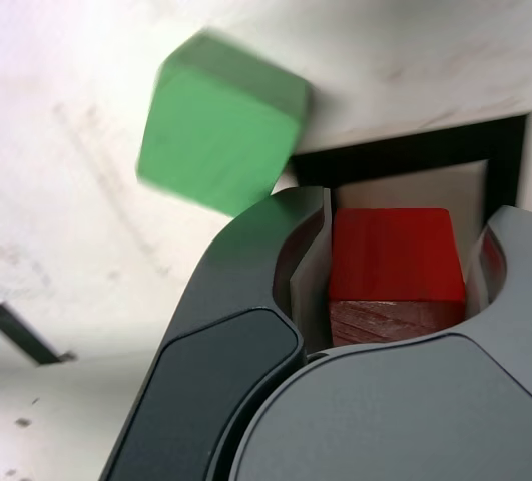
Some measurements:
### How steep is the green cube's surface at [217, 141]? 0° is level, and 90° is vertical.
4°

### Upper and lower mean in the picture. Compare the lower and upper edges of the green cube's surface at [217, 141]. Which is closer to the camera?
The upper edge

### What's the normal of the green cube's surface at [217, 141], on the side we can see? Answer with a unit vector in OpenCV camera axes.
(-0.09, 0.57, -0.82)

